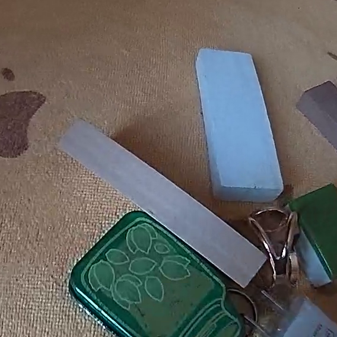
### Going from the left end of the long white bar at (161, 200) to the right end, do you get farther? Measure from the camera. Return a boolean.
False

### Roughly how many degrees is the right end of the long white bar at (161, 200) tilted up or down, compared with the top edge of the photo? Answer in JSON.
{"direction": "down", "degrees": 38}

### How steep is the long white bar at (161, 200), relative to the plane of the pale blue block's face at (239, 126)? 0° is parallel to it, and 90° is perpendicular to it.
3 degrees.

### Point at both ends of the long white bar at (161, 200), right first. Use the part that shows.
(255, 275) and (66, 130)

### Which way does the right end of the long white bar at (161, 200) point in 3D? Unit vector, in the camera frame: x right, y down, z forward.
[0.78, 0.59, -0.21]

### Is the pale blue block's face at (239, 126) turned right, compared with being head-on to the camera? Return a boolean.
True

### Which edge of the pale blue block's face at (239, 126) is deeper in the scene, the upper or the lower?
Upper.

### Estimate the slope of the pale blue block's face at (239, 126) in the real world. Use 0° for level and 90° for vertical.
2 degrees.

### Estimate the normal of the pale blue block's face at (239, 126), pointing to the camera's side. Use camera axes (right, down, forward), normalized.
[0.10, -0.51, -0.85]

